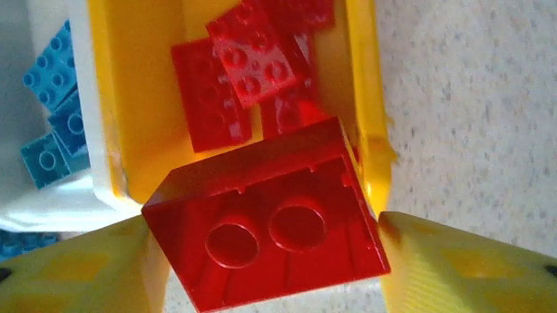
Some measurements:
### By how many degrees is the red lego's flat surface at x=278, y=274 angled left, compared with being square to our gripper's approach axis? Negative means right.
3

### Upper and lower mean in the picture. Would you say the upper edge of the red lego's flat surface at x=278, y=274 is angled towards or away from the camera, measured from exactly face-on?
Towards

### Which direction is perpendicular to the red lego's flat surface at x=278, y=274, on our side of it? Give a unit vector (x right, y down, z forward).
(-0.03, 0.33, -0.94)

